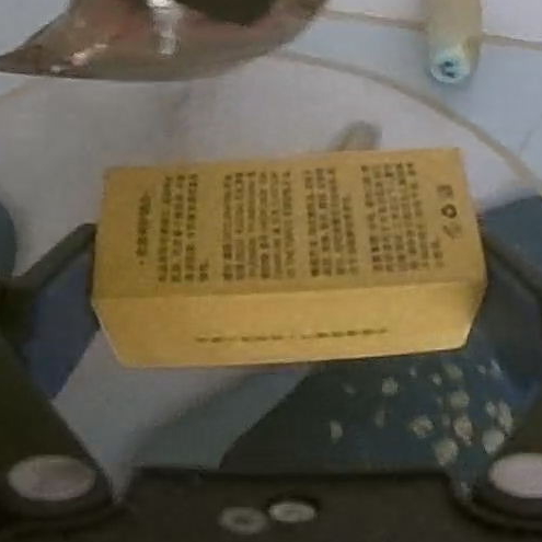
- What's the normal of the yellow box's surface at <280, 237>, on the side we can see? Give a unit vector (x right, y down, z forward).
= x=-0.06, y=-0.47, z=-0.88
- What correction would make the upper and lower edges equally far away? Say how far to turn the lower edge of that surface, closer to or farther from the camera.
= turn it farther from the camera by 31 deg
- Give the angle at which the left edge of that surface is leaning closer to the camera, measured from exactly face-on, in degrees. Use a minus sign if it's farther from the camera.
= -3
